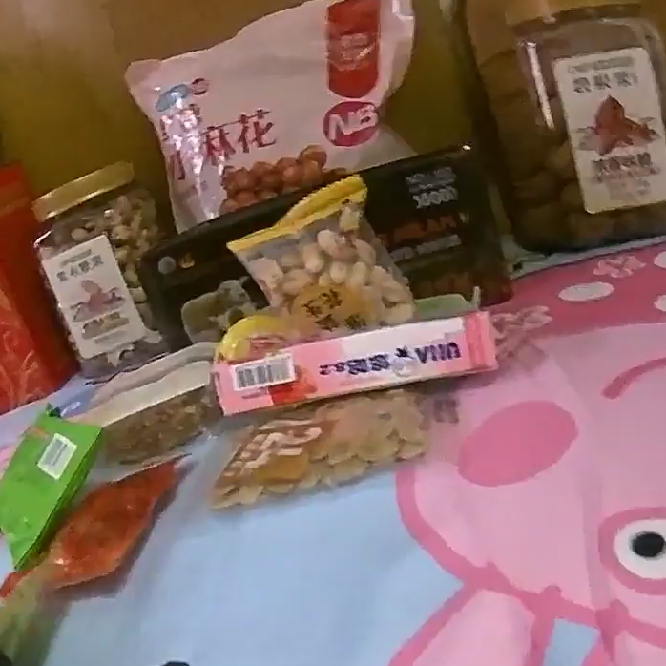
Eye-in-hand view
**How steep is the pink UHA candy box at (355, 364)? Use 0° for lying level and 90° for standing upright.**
3°

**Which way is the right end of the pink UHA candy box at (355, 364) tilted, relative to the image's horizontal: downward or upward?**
Up

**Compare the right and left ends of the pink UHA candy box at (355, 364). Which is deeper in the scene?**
Left

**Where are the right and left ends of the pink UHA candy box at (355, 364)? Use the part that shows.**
(494, 337) and (217, 394)

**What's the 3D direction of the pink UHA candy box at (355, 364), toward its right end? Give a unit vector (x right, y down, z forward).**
[0.95, -0.21, -0.24]

